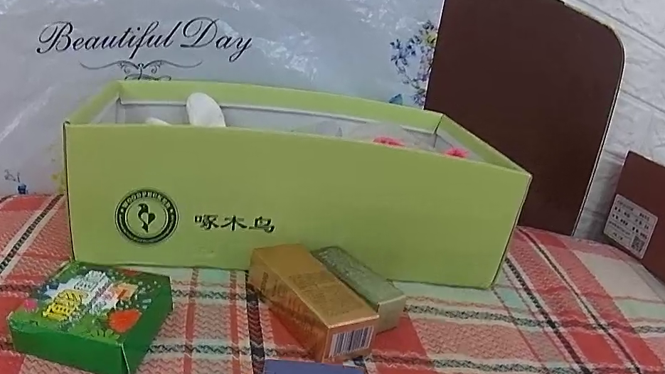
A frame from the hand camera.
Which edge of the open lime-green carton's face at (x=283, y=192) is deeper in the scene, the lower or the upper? Lower.
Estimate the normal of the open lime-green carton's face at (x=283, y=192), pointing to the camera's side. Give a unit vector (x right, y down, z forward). (0.18, 0.37, -0.91)
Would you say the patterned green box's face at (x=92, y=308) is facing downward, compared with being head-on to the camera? No.
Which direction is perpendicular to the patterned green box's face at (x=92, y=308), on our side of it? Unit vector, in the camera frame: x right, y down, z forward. (0.18, -0.92, -0.34)
